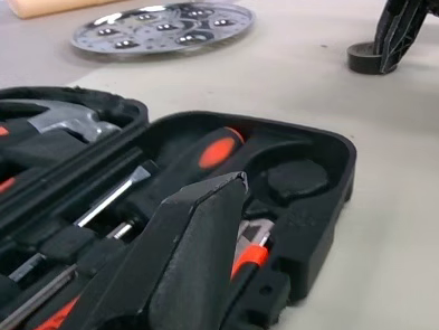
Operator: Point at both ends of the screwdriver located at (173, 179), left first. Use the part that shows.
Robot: (103, 233) and (237, 131)
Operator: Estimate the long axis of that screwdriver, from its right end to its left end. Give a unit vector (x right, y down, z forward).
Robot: (-0.60, 0.51, -0.61)
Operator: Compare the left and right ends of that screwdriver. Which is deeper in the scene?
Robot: the right end
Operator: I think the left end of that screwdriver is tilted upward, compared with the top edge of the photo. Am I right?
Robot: no
